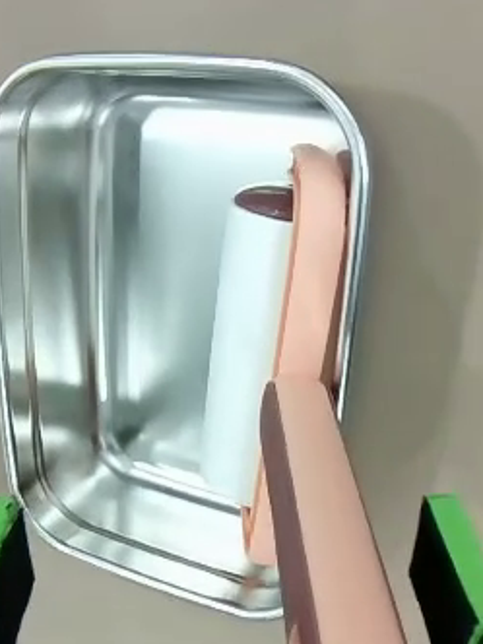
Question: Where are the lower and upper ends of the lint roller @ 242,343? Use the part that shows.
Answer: 222,502 and 262,183

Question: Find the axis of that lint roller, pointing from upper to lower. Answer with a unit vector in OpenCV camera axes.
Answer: [-0.12, 0.93, 0.34]

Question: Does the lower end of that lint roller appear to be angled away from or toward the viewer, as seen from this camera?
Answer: Away

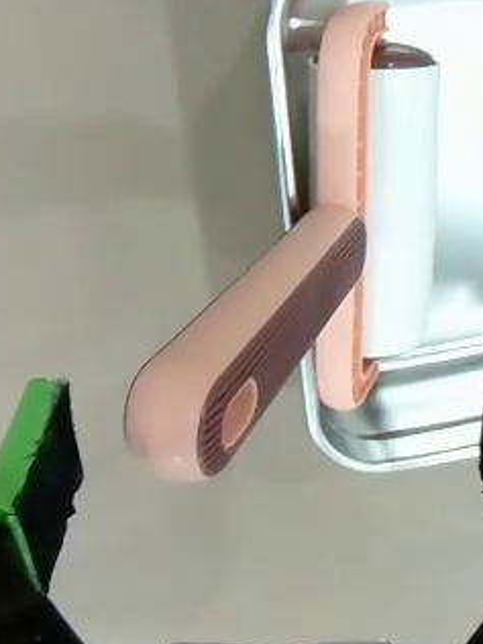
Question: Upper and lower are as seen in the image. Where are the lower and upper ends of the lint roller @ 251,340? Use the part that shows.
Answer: 144,464 and 356,214

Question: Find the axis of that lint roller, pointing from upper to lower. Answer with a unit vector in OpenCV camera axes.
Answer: [-0.43, 0.48, -0.77]

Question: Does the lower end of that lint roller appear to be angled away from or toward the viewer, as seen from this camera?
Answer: Toward

